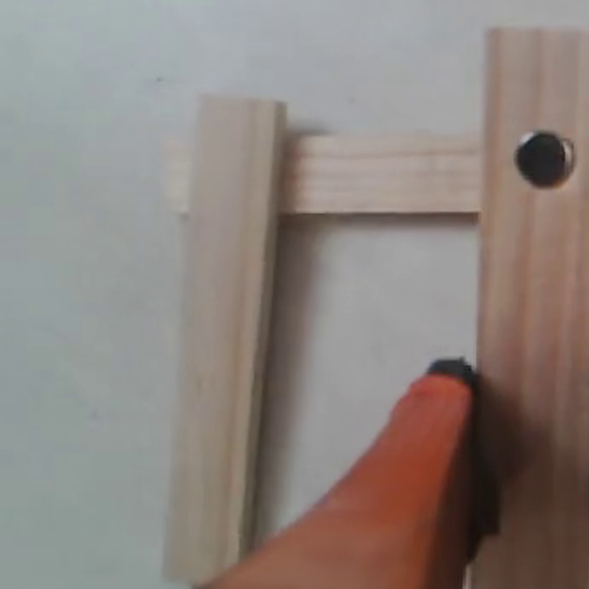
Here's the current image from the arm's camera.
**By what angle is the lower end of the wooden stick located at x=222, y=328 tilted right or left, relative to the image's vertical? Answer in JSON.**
{"direction": "left", "degrees": 4}

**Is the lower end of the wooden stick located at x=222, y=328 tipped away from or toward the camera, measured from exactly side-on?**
away

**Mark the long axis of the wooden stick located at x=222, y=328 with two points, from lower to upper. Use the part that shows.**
x=204, y=581 and x=237, y=97

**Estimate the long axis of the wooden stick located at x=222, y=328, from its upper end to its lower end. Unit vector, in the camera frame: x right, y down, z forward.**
[-0.05, 0.99, 0.16]

